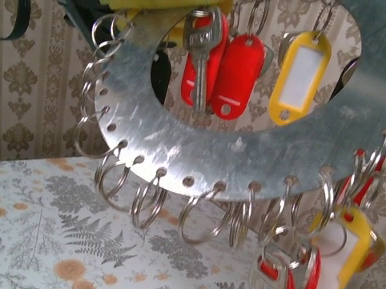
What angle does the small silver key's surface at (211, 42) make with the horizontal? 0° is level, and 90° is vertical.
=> 84 degrees
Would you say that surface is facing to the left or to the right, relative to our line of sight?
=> left
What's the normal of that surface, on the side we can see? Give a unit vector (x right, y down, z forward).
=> (-0.45, 0.02, -0.89)
